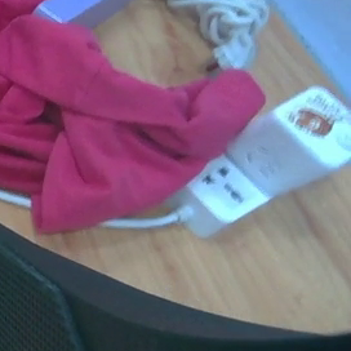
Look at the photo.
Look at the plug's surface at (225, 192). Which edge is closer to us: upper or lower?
the lower edge

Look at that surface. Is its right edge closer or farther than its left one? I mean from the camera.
farther

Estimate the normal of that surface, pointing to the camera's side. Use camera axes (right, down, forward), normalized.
[0.51, -0.51, -0.69]

